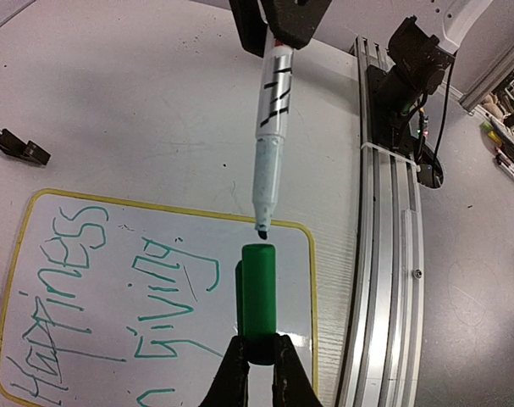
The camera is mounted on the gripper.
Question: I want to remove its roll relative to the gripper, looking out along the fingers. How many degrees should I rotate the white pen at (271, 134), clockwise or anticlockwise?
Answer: Turn it anticlockwise by 6°.

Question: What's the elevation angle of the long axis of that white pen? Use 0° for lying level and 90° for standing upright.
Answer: 28°.

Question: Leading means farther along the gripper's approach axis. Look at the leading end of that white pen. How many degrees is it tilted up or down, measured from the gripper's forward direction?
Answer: Up by 64°.

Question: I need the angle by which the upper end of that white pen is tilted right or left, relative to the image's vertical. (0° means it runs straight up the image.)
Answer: Right by 5°.

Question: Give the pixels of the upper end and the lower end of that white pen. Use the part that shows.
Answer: (280, 30) and (261, 238)

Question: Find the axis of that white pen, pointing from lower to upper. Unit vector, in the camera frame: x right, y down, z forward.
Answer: (0.09, -1.00, -0.02)

